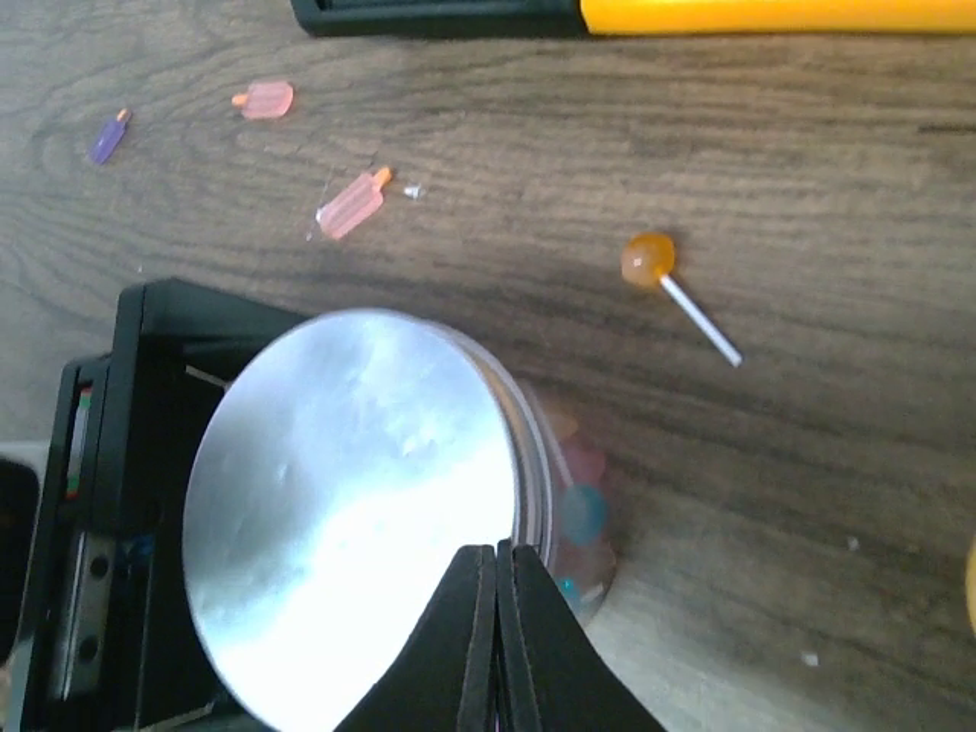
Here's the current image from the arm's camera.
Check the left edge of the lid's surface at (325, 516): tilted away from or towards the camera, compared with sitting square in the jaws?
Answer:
Away.
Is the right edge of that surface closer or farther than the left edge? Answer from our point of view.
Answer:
Closer.
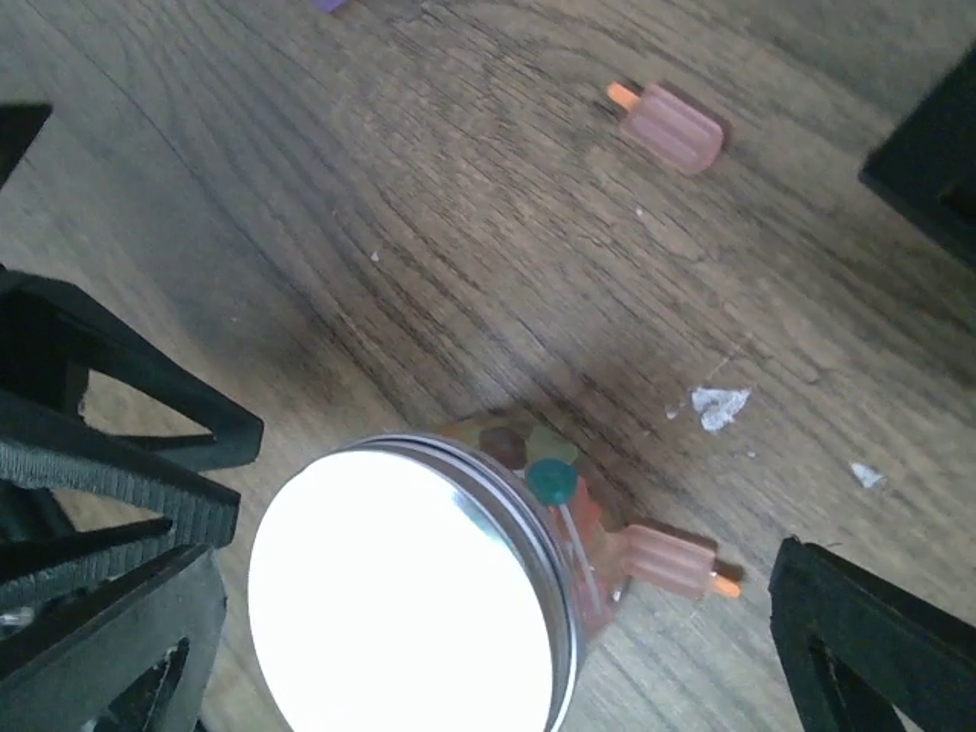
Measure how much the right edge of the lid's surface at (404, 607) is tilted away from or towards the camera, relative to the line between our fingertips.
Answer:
Towards by 25 degrees.
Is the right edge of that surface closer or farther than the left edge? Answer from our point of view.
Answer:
Closer.
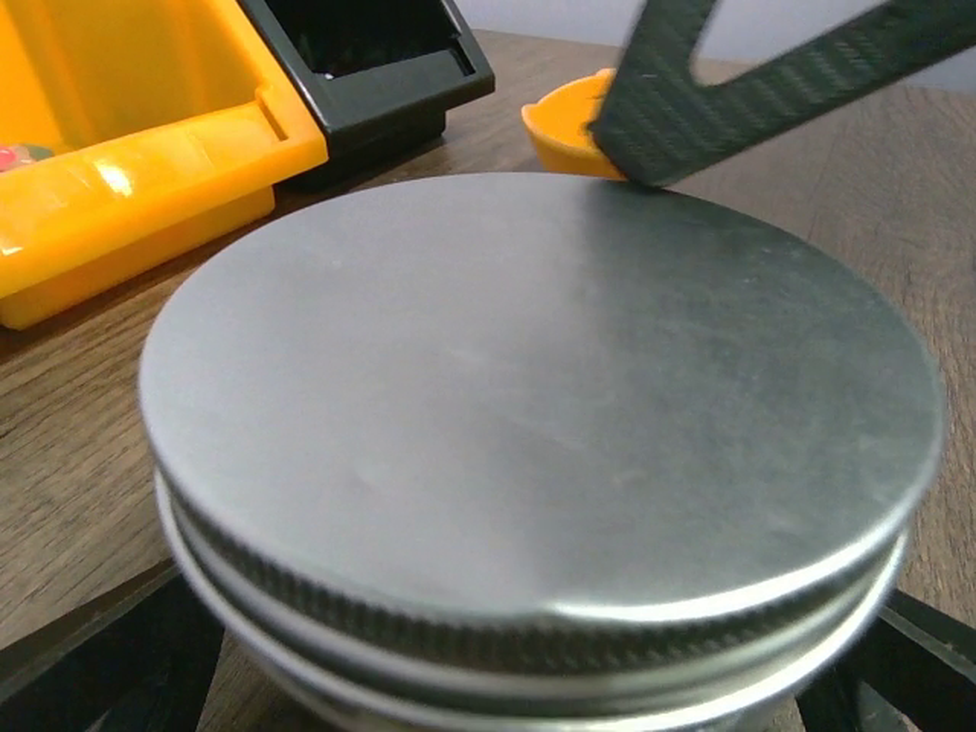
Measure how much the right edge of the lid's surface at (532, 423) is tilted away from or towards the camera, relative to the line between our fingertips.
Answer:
Away by 2 degrees.
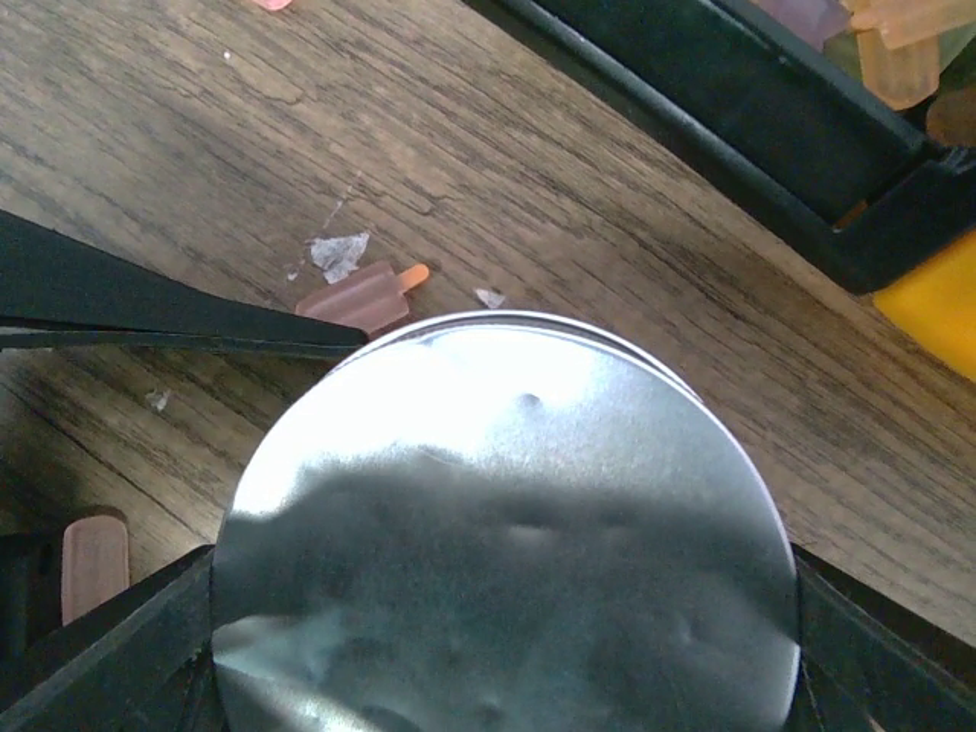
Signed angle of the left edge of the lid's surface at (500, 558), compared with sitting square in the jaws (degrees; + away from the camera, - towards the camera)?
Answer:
3
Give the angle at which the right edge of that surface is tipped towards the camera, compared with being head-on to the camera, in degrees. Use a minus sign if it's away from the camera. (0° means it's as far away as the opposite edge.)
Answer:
3
